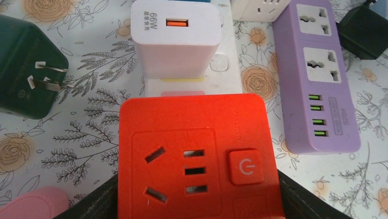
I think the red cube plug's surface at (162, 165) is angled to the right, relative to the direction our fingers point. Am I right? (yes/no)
Yes
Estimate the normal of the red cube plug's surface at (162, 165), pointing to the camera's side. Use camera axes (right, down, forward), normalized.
[0.11, -0.23, -0.97]
